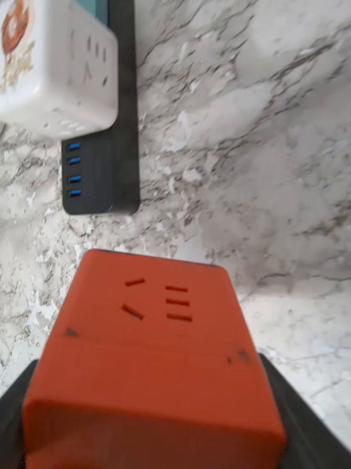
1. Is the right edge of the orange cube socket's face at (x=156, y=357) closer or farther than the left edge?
Farther.
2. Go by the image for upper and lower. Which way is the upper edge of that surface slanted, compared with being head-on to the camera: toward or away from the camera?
Away from the camera.
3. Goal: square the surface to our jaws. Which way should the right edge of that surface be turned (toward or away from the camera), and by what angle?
Turn it toward the camera by 6 degrees.
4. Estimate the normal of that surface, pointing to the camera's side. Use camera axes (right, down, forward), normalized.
[0.18, -0.85, -0.49]
